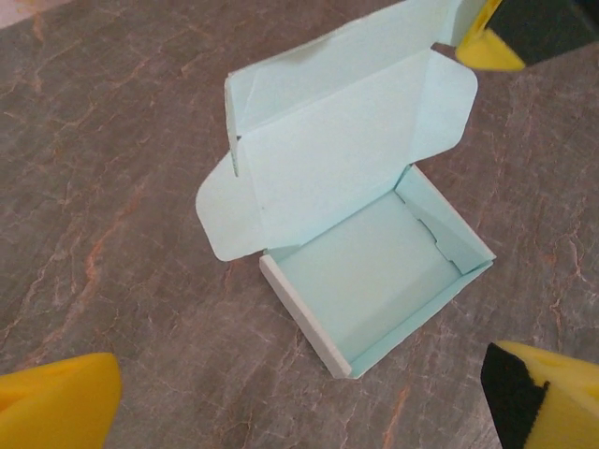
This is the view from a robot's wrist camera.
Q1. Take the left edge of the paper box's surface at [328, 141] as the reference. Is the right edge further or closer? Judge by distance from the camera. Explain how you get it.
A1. Normal (right, down, forward): [0.55, 0.69, -0.47]
Result: further

